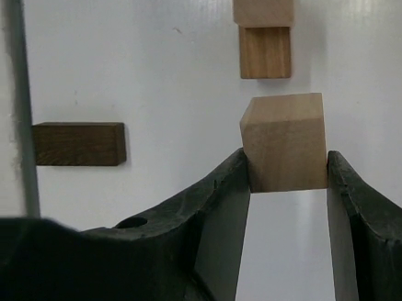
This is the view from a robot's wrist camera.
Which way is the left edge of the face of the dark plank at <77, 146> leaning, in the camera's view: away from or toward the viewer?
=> away
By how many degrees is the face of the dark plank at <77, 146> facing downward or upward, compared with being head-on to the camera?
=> down by 15 degrees
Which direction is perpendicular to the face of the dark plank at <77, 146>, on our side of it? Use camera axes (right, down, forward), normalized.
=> x=-0.26, y=0.24, z=-0.93
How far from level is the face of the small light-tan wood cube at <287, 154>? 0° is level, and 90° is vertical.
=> 11 degrees
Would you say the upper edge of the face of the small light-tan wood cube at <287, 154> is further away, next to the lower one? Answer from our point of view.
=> no
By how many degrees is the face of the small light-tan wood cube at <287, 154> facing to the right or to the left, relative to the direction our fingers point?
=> right by 1 degree
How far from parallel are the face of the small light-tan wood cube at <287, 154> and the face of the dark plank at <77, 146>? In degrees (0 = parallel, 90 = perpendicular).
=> 12 degrees
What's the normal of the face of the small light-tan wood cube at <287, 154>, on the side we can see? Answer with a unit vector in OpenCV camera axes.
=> x=-0.24, y=0.43, z=-0.87
